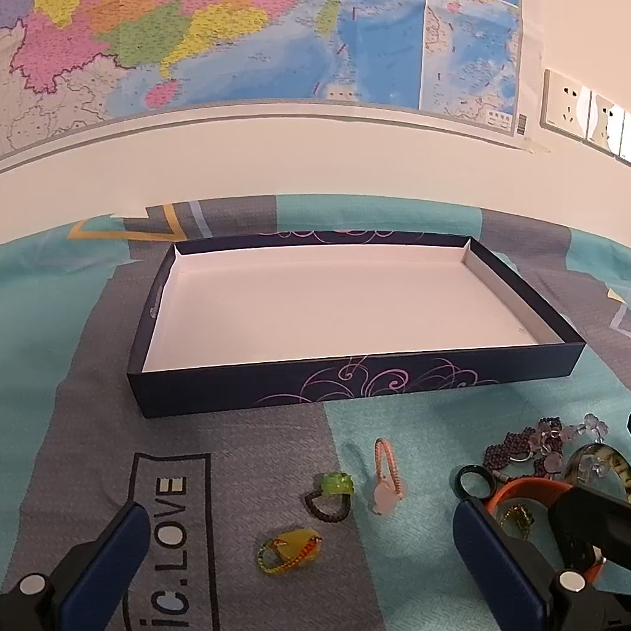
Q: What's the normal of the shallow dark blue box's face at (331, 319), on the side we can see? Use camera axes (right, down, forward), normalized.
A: x=0.05, y=-0.83, z=-0.55
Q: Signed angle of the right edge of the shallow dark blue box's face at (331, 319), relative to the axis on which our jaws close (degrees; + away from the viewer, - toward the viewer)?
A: 0
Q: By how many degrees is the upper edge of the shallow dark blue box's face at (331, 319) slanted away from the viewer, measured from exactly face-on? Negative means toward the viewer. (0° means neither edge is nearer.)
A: 56
